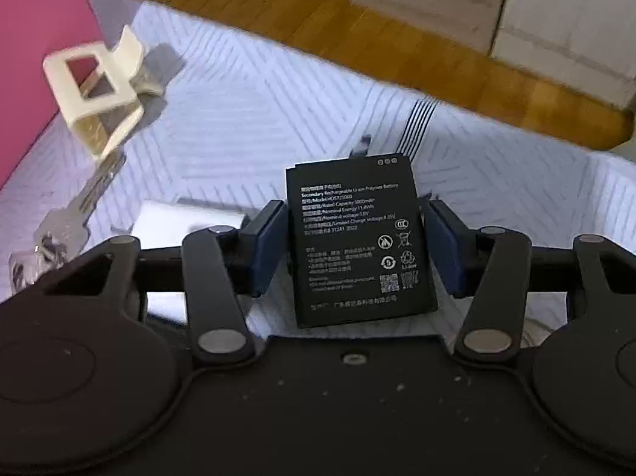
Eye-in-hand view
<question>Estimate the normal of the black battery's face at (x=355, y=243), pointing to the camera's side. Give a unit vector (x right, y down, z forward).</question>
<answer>[-0.06, -0.23, -0.97]</answer>
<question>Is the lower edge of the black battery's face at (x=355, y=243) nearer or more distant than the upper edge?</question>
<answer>Nearer</answer>
